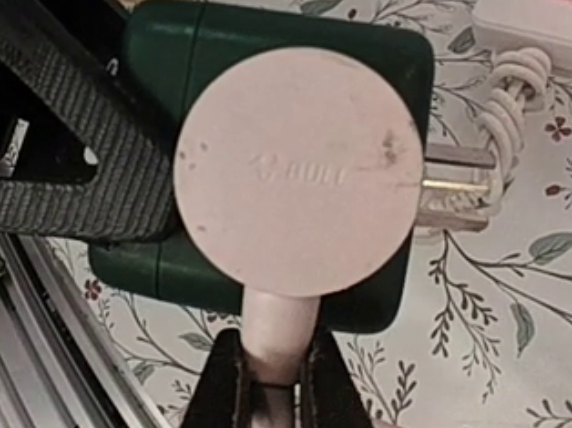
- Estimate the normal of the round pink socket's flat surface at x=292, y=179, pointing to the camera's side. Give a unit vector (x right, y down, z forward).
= [0.07, 0.01, -1.00]
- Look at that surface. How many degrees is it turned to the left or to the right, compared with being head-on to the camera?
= To the right by 5 deg.
